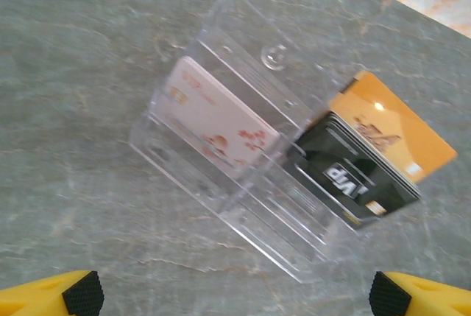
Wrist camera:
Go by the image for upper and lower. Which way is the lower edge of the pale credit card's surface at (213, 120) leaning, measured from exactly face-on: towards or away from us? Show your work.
Normal (right, down, forward): x=-0.32, y=0.49, z=-0.81
Result: Away.
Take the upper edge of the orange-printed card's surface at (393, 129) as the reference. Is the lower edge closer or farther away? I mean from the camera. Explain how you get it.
Normal (right, down, forward): x=-0.22, y=0.32, z=-0.92
Result: Farther away.
